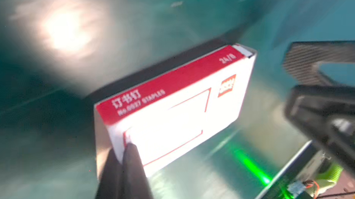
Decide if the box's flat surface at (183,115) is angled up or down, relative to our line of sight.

down

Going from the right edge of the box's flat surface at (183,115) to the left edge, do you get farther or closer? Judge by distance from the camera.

closer

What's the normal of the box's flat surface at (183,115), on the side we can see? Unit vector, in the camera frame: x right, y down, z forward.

[0.64, 0.60, -0.48]

